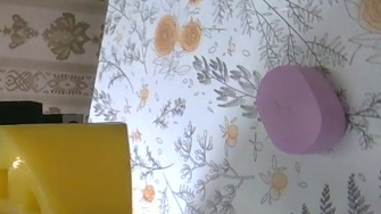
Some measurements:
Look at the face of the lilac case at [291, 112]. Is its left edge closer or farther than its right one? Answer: Farther
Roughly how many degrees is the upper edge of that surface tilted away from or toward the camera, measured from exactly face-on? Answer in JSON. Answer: {"direction": "away", "degrees": 4}
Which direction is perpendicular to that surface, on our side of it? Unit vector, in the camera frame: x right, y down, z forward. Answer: (-0.78, -0.06, -0.62)
